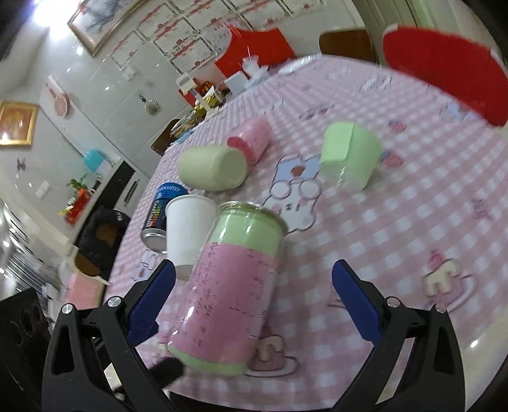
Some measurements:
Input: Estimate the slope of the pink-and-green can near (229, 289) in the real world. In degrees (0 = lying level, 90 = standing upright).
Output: 1°
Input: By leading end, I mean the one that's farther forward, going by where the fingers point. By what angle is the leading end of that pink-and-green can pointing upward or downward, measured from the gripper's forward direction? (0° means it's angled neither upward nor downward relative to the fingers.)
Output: up by 43°
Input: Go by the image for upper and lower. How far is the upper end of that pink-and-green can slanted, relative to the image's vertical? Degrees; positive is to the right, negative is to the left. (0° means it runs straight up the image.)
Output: 16
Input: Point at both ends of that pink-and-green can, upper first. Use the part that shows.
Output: (254, 203) and (204, 372)
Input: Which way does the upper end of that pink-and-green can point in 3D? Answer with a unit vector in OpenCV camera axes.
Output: (0.24, -0.82, 0.52)
